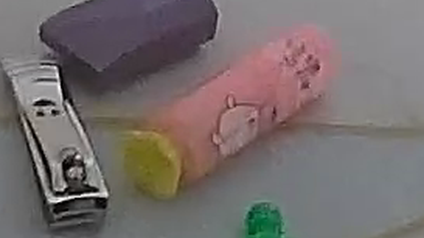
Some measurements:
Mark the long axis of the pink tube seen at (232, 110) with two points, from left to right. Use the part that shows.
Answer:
(131, 178) and (334, 43)
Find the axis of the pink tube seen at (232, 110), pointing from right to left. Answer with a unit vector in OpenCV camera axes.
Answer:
x=-0.66, y=0.44, z=-0.61
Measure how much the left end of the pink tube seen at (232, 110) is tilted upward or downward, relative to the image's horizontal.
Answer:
34 degrees down
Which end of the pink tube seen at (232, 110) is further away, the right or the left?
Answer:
right
